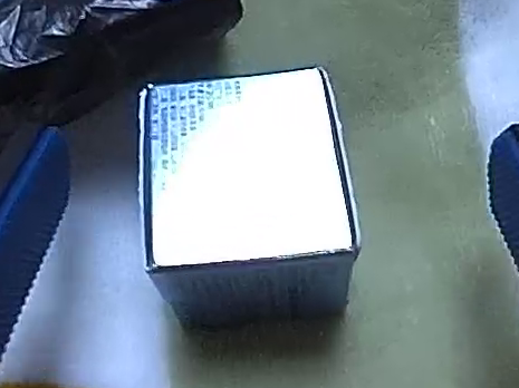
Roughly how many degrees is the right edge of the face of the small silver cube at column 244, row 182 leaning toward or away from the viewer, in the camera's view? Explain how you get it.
Normal (right, down, forward): (-0.02, -0.35, -0.93)
Result: 2 degrees toward
